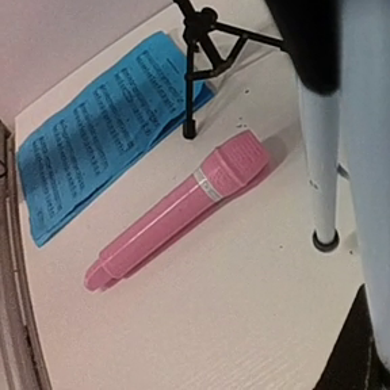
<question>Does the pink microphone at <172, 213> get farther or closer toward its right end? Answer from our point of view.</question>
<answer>Closer.</answer>
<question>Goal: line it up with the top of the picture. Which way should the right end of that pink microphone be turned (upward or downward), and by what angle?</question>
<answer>Turn it 40° down.</answer>
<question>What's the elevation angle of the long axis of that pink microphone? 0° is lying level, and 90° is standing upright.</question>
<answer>4°.</answer>
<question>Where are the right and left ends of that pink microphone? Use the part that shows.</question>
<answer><260, 142> and <85, 287></answer>
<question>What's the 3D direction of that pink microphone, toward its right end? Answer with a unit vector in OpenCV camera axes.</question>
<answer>[0.76, -0.62, -0.20]</answer>
